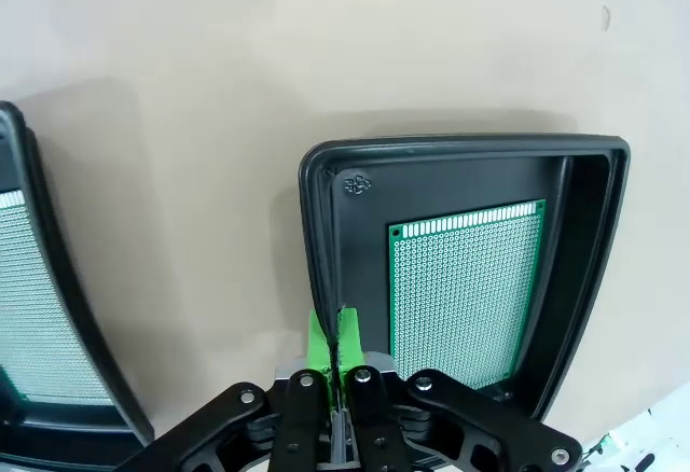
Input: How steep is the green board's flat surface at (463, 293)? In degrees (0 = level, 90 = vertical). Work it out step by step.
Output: Normal (right, down, forward): (0.20, 0.42, -0.89)
Up: (0.23, 0.43, -0.87)
Result: 2 deg
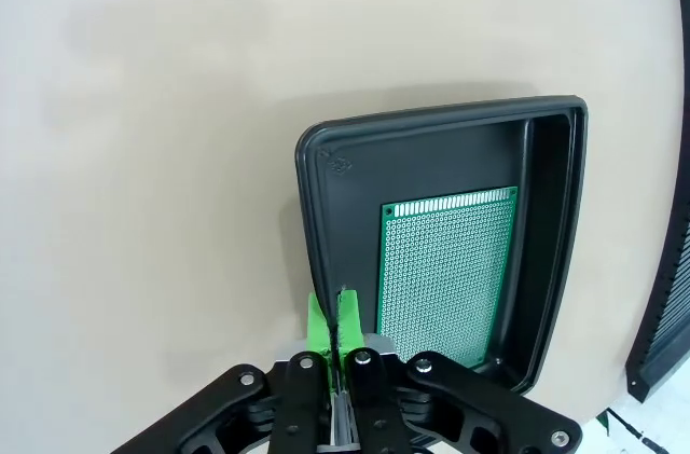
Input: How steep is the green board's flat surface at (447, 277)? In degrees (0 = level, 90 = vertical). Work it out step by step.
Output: Normal (right, down, forward): (0.29, 0.37, -0.88)
Up: (0.31, 0.35, -0.88)
Result: 2 deg
